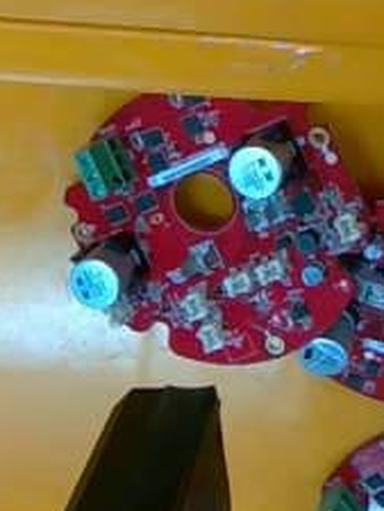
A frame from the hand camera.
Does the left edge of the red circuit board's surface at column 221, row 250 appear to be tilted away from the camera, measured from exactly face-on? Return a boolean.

true

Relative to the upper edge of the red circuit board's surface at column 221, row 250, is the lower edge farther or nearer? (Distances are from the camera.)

farther

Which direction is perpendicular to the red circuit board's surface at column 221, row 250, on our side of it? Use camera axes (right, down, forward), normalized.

[-0.39, 0.36, -0.84]

